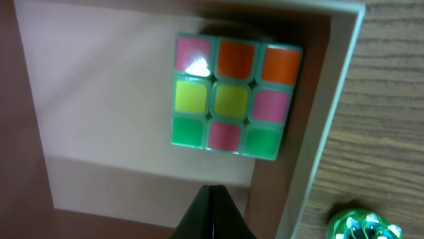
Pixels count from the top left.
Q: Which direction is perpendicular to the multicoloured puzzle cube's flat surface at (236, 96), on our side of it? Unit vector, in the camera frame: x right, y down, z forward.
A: x=-0.09, y=0.33, z=-0.94
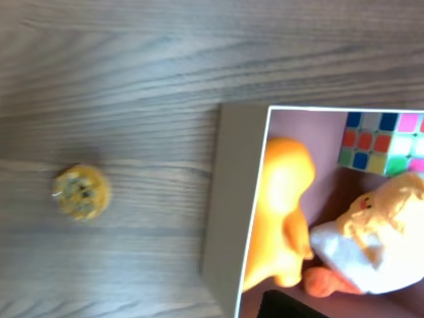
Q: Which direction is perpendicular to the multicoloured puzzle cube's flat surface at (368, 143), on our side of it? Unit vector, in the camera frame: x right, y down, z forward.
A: x=-0.94, y=-0.07, z=-0.33
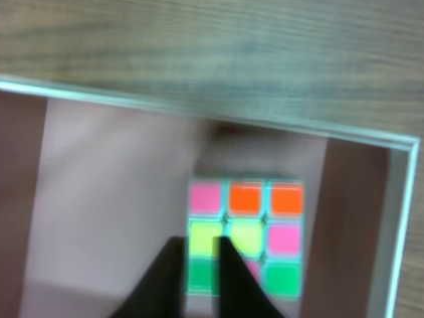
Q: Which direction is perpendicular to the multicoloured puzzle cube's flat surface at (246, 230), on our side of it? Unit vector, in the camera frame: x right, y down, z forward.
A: x=0.03, y=0.09, z=-1.00
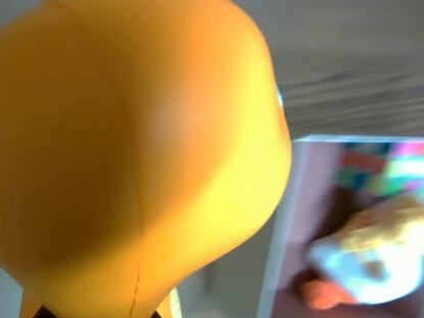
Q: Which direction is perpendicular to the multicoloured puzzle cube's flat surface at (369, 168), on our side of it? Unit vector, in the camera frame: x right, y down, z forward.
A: x=-0.89, y=-0.02, z=-0.45
